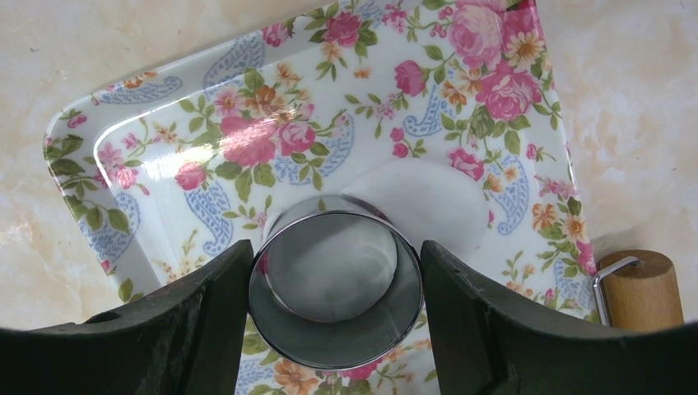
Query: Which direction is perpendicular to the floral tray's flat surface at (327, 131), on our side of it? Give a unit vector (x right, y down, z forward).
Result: x=0.10, y=0.19, z=-0.98
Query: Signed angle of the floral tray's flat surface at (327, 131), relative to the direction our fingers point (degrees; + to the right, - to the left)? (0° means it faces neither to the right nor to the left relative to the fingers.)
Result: 7
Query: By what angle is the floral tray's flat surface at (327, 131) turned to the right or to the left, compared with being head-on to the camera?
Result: 3 deg right.
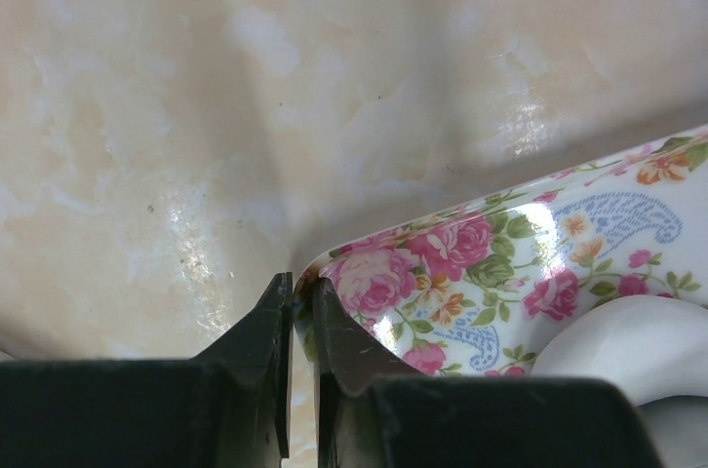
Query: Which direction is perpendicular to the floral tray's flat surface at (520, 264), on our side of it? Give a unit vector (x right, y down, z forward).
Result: x=-0.01, y=0.26, z=-0.97
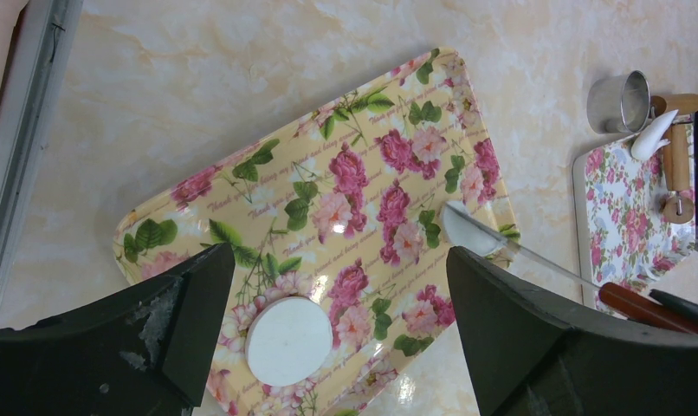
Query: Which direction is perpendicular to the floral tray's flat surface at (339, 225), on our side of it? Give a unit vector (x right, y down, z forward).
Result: x=0.52, y=0.06, z=-0.85
